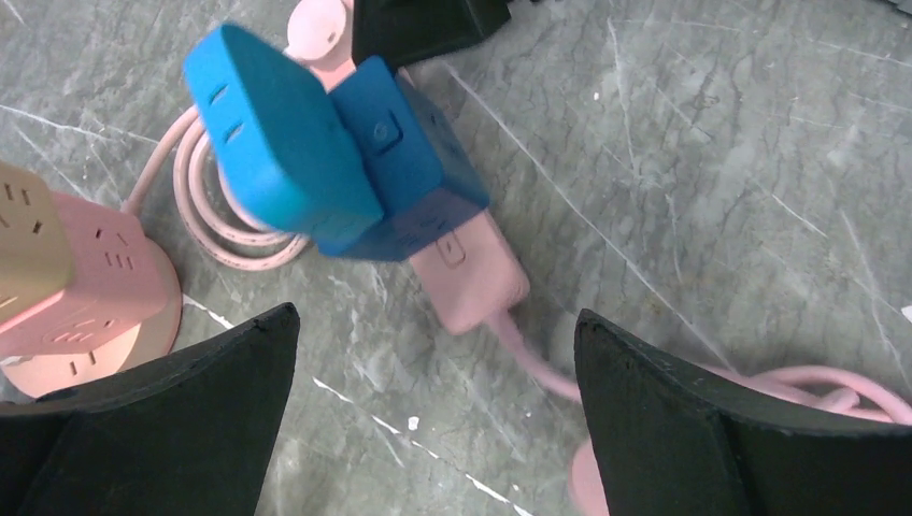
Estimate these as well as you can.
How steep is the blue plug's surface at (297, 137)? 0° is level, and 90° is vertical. 76°.
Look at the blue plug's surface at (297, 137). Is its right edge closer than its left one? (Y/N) N
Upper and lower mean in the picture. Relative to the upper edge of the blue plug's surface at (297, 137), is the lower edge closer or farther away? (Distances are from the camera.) Closer.
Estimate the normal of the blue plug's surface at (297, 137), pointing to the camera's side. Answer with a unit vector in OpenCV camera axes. x=0.83, y=-0.46, z=-0.32
